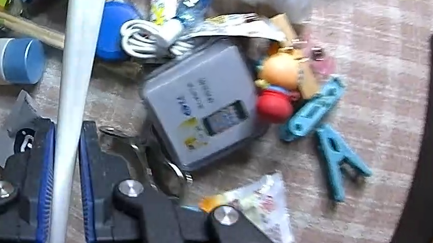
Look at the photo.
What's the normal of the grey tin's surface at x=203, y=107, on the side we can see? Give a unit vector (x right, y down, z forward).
x=0.10, y=0.35, z=-0.93
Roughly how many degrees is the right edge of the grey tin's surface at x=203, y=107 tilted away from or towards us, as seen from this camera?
away by 4°
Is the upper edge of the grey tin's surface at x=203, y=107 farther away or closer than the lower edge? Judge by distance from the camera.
closer
